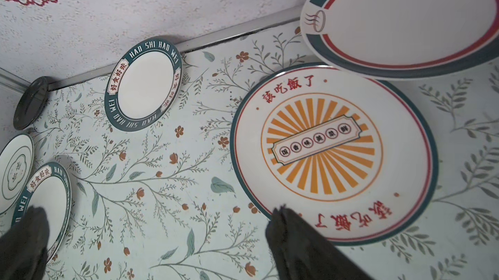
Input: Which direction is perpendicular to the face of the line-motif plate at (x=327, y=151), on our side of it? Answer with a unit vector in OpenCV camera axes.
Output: [-0.24, -0.25, -0.94]
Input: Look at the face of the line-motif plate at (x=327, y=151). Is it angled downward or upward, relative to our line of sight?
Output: upward
